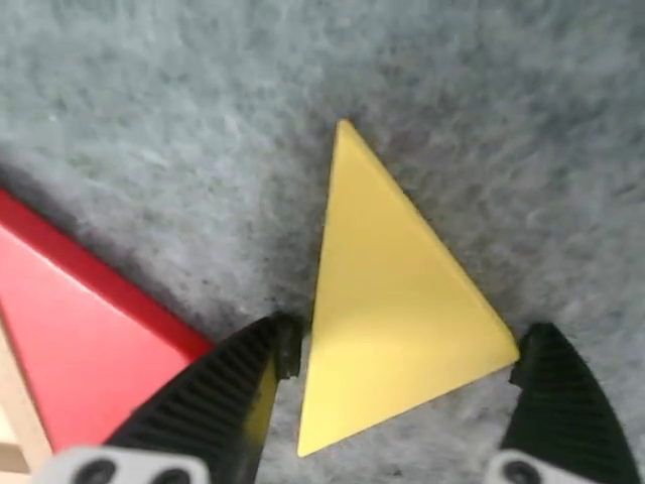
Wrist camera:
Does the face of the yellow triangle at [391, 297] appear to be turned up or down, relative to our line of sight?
down
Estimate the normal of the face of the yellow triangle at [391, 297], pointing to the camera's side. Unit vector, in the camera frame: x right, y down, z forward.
x=-0.09, y=0.48, z=-0.87
